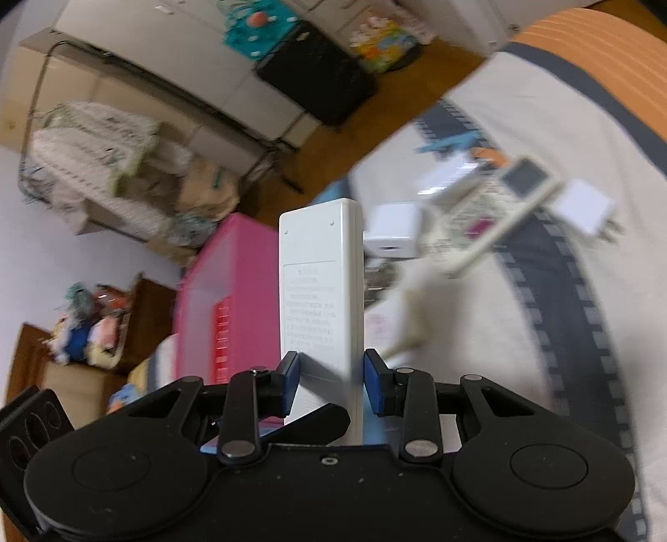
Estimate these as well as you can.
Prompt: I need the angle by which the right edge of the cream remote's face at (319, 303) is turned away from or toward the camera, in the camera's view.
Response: toward the camera by 35°

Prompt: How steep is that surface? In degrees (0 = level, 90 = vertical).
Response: 27°

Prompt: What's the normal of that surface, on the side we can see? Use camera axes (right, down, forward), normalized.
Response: x=-0.53, y=-0.04, z=-0.85

